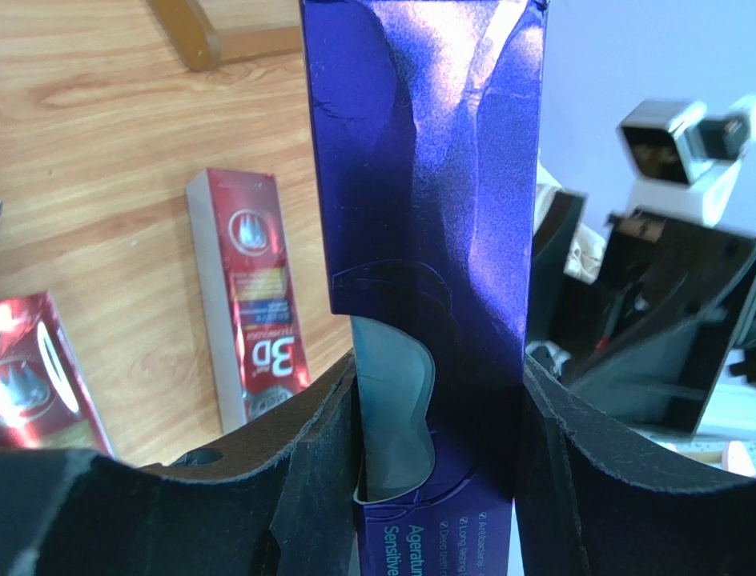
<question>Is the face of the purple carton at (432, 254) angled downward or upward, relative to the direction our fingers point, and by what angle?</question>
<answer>upward by 28°</answer>
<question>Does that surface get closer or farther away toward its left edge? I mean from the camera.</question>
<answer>closer</answer>
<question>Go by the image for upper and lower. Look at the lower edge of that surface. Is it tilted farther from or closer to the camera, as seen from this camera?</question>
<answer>farther from the camera</answer>
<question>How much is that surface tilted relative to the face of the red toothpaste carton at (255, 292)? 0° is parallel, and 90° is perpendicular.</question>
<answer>49°</answer>
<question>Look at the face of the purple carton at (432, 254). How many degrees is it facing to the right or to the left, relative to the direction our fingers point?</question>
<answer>to the right by 13°</answer>
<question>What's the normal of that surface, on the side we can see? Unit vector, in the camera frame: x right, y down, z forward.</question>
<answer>x=0.08, y=0.36, z=-0.93</answer>
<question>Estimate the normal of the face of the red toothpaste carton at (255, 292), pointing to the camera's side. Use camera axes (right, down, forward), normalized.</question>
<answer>x=0.65, y=-0.21, z=-0.73</answer>
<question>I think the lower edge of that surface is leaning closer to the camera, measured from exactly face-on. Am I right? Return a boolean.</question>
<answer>true</answer>
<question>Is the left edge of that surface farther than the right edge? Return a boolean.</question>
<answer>false</answer>
